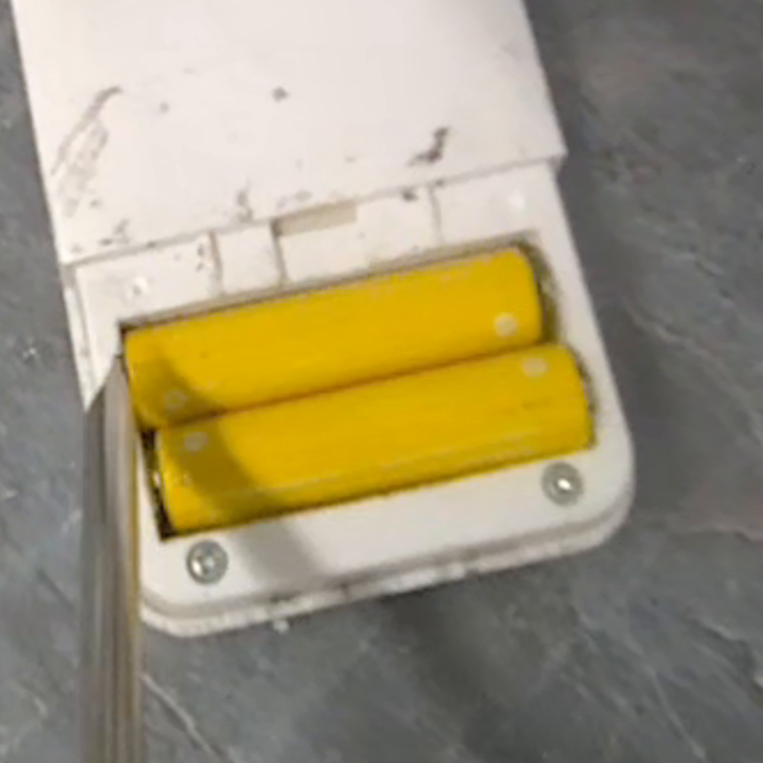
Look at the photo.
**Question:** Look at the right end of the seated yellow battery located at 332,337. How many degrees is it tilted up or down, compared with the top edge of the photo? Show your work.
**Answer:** Ends: right 542,291; left 129,382
Result: Up by 12°.

